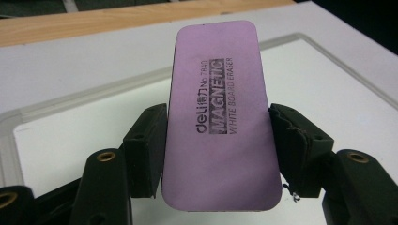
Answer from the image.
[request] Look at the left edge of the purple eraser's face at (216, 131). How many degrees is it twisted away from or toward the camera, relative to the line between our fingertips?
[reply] Away from the camera by 8 degrees.
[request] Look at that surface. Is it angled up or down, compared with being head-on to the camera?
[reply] Up.
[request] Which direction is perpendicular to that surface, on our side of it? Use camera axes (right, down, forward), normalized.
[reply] [-0.14, -0.38, -0.91]
